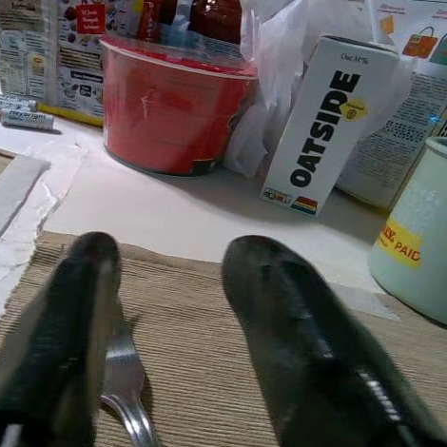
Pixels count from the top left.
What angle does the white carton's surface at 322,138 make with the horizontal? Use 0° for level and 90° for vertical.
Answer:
82 deg
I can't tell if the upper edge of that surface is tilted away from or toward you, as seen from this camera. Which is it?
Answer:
toward
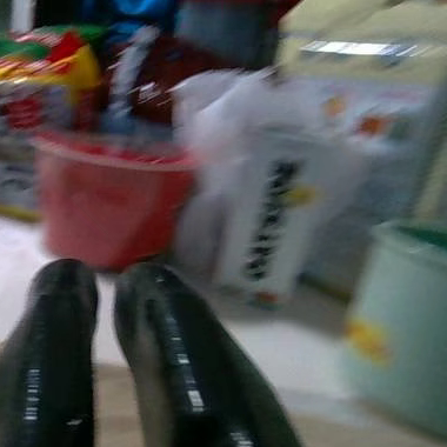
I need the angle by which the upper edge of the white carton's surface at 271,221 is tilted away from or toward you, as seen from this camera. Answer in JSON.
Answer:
{"direction": "toward", "degrees": 20}
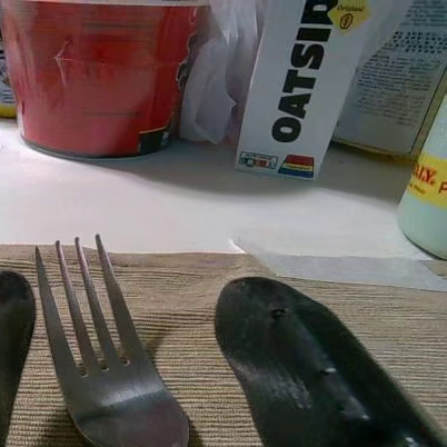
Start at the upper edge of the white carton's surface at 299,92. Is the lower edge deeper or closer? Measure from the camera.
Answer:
deeper
